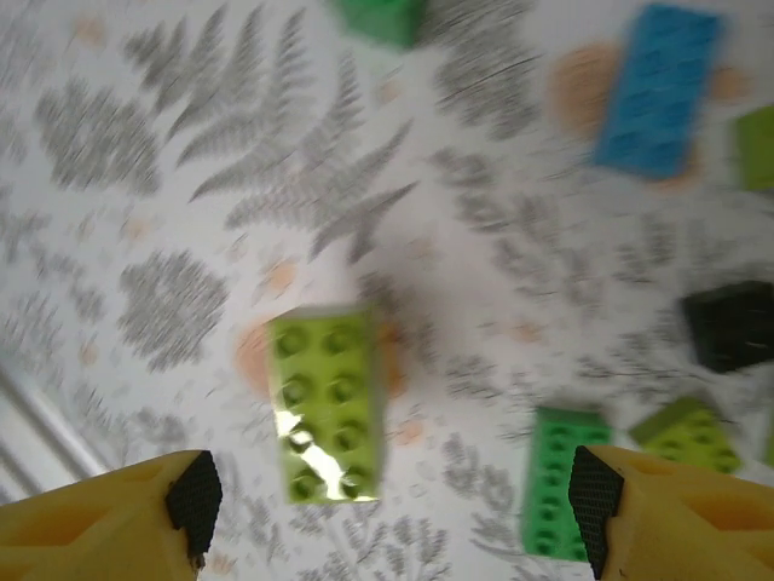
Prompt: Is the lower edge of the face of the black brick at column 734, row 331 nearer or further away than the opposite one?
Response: further away

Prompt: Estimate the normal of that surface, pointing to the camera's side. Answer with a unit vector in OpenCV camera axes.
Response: [-0.18, 0.12, -0.98]

